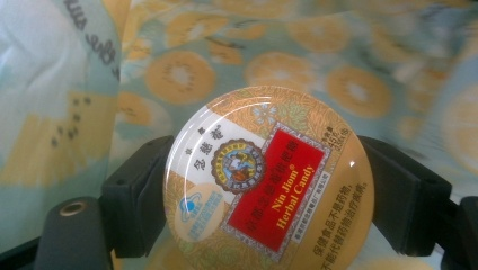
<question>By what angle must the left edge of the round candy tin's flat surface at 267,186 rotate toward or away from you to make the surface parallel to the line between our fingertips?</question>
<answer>0 degrees</answer>
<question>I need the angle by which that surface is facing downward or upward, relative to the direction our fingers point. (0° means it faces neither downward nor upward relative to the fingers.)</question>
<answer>Up by 24 degrees</answer>
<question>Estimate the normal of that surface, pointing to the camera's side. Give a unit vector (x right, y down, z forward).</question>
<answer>(0.00, -0.11, -0.99)</answer>
